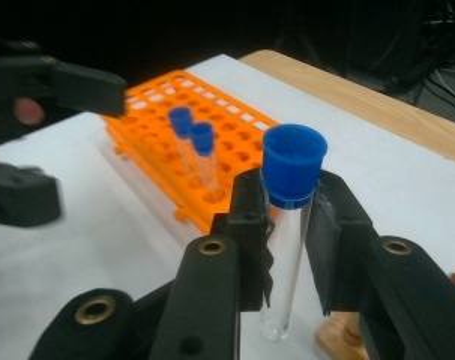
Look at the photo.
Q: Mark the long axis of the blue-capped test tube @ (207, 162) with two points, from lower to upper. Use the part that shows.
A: (215, 202) and (198, 122)
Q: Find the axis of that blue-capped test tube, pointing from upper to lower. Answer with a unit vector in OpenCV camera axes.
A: [0.09, 0.64, 0.77]
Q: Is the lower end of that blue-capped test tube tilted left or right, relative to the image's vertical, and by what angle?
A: 12° right
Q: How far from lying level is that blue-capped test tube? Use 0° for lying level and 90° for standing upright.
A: 83°
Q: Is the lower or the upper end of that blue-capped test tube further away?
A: lower
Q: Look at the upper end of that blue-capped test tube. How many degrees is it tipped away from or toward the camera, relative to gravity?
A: 7° toward
